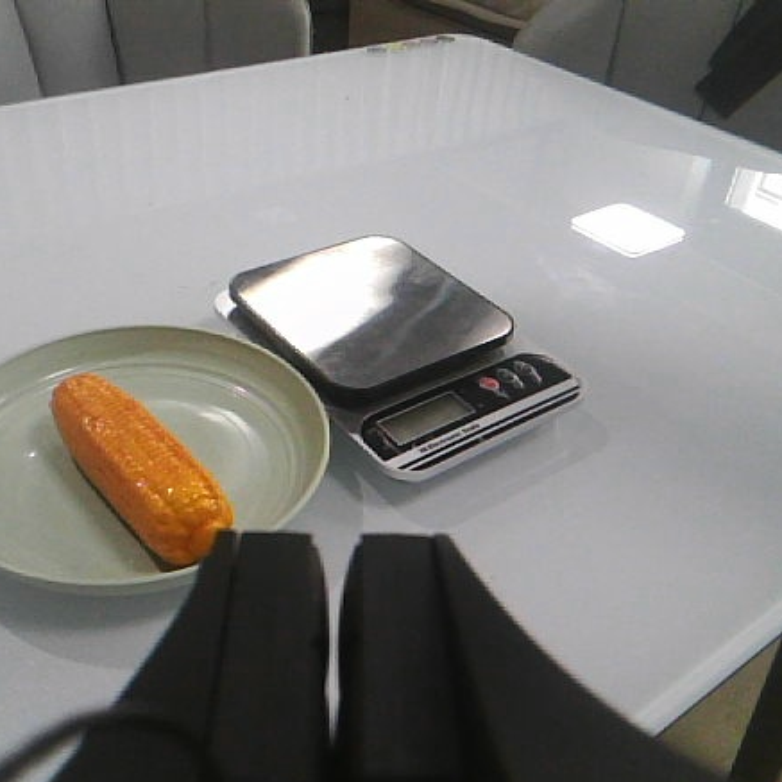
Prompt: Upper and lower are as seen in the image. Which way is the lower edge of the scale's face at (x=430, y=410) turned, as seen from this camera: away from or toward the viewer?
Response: toward

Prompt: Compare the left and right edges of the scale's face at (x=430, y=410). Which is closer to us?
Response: left

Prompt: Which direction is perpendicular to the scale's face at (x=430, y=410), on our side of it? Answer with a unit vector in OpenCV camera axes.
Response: (0.16, -0.74, -0.66)

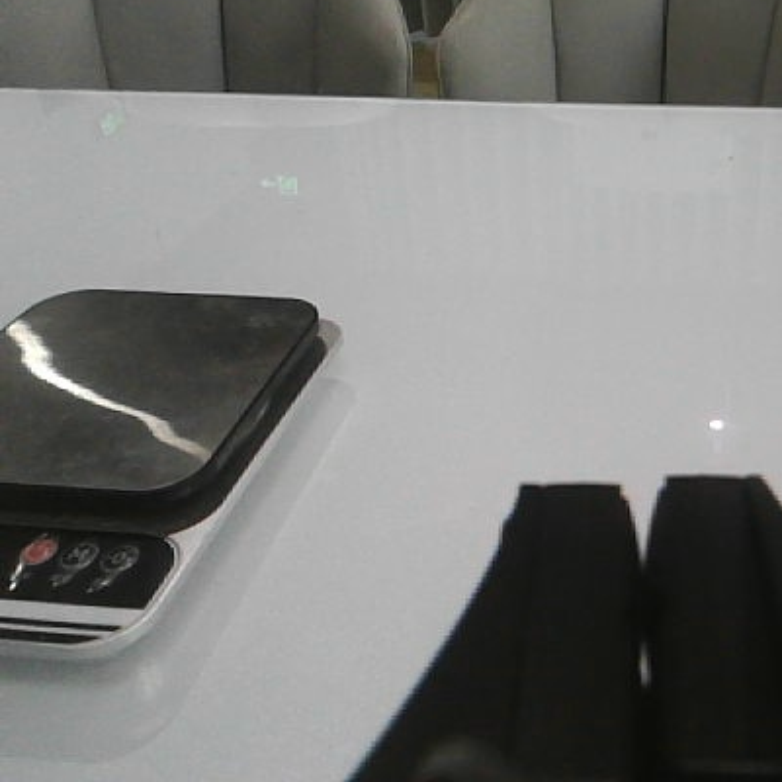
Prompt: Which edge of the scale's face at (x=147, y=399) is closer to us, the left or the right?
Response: right

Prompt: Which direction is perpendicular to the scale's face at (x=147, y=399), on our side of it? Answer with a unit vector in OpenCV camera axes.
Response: (-0.12, -0.83, -0.55)

